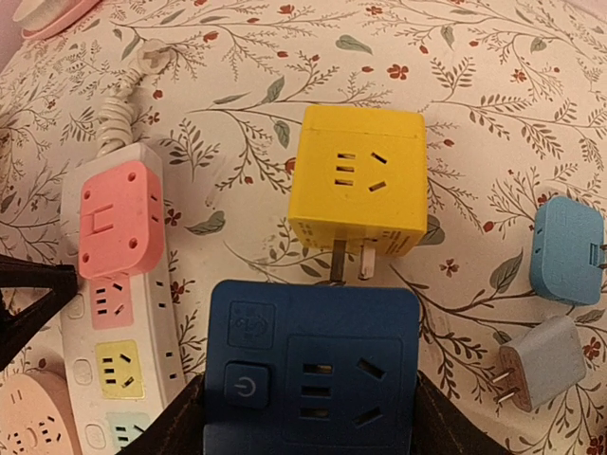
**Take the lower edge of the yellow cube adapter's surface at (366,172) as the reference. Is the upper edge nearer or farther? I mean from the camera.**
Farther

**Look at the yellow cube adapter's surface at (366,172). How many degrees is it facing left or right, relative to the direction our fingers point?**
9° left

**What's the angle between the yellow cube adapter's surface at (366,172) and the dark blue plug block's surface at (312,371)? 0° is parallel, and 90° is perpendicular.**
3°

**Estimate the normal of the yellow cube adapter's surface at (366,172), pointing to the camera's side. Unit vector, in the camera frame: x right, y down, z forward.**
[-0.13, -0.27, -0.95]

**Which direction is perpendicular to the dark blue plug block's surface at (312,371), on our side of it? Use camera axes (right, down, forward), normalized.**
[-0.08, -0.28, -0.96]

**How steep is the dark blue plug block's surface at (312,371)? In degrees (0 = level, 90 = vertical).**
2°

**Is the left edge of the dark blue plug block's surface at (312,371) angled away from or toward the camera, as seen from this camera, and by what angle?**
3° away from the camera

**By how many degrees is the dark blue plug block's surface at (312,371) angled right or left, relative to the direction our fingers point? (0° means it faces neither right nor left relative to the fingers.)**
5° left

